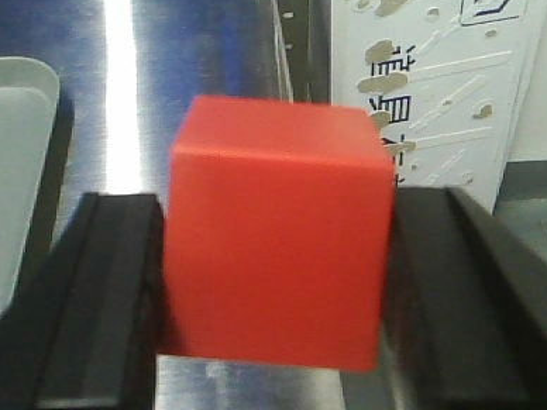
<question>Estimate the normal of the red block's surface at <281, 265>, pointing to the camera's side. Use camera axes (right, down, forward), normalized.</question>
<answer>[0.00, 0.41, -0.91]</answer>
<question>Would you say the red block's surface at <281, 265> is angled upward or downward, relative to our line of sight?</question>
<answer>down</answer>
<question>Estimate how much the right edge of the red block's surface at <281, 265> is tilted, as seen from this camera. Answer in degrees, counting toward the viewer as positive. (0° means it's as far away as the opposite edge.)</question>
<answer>-1</answer>
